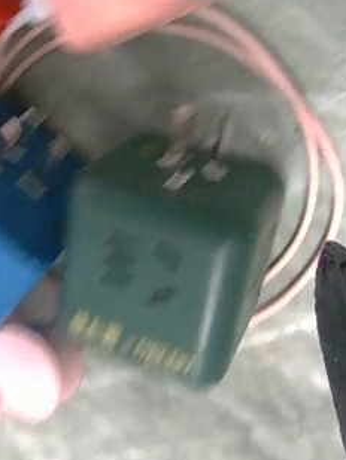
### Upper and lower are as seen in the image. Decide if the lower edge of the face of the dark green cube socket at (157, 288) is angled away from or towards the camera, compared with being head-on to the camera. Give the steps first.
Normal (right, down, forward): [-0.29, 0.39, -0.87]
Result: away

